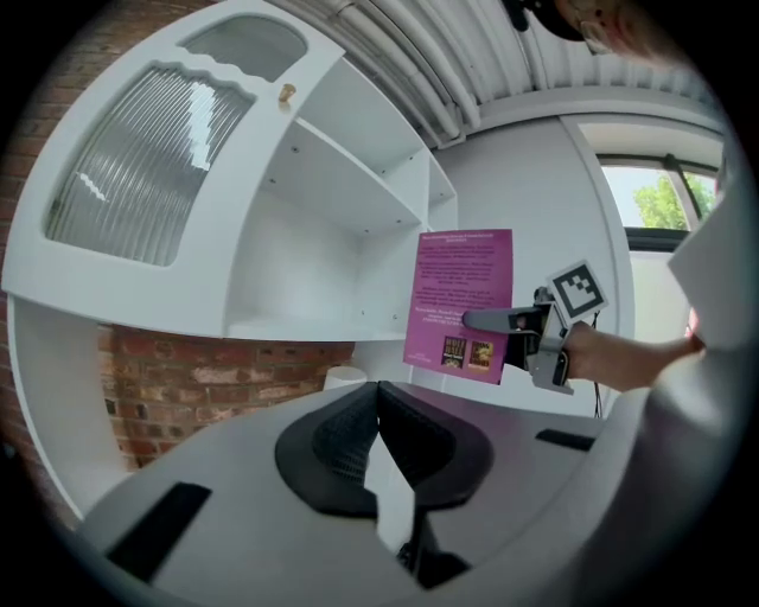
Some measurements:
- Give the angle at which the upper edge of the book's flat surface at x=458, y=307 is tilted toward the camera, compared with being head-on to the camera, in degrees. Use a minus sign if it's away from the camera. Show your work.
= Normal (right, down, forward): x=-0.51, y=-0.16, z=-0.84
Result: -8
